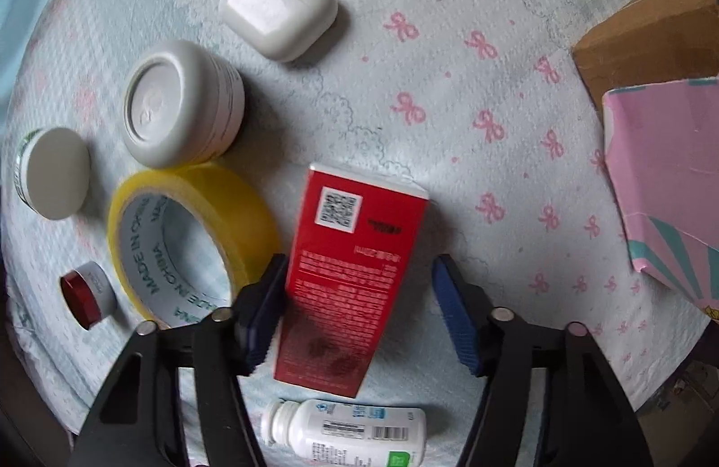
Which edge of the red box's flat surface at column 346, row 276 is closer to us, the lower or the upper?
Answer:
Upper
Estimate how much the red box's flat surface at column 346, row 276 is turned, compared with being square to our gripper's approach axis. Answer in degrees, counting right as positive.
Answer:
-2
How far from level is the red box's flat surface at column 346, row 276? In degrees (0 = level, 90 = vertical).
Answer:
3 degrees
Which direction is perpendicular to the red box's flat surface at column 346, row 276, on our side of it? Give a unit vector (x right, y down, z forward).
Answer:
[-0.03, 0.33, -0.95]
